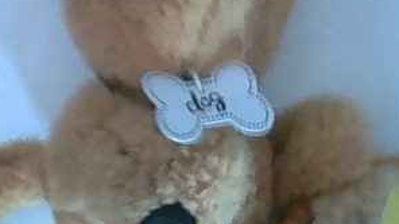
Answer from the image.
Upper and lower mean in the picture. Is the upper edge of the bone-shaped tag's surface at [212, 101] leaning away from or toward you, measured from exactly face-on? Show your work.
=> Normal (right, down, forward): (0.28, -0.51, -0.81)
Result: Away.
